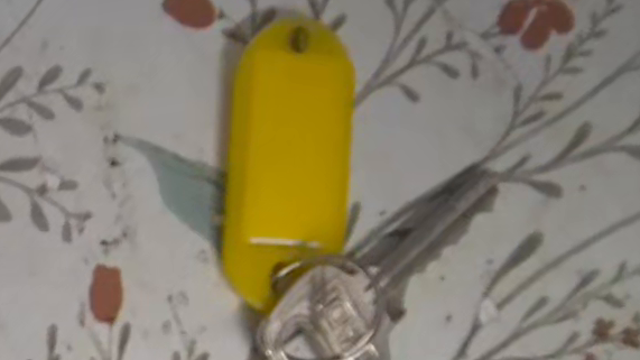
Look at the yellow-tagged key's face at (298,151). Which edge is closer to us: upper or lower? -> Lower
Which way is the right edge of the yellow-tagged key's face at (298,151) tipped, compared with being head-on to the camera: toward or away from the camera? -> Away
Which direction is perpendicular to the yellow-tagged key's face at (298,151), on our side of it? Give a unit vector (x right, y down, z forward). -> (0.61, -0.19, -0.77)
